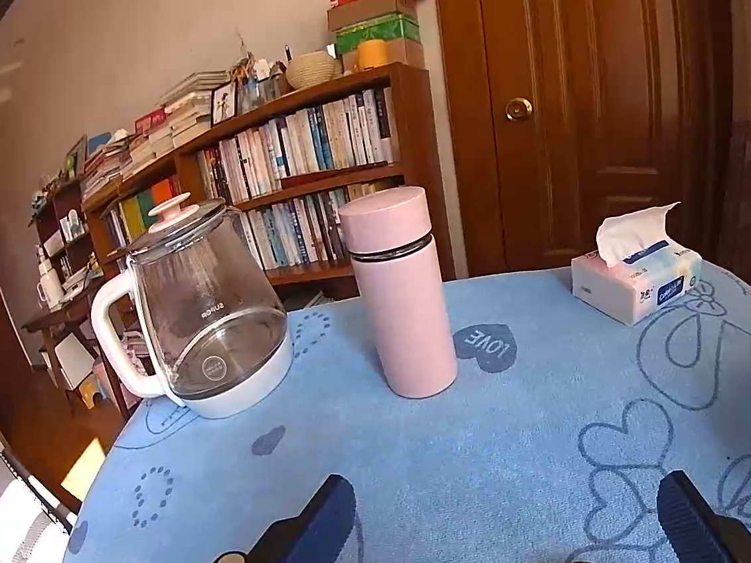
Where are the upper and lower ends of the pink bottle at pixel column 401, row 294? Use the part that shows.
column 378, row 191 and column 428, row 397
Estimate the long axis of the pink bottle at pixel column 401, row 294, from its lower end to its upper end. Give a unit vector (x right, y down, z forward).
(-0.25, -0.88, -0.40)
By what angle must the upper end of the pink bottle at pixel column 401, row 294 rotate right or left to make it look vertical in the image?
Turn it right by 14 degrees.
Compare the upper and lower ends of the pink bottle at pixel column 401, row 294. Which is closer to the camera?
Upper.
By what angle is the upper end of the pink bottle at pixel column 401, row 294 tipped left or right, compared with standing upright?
Left by 1 degree.
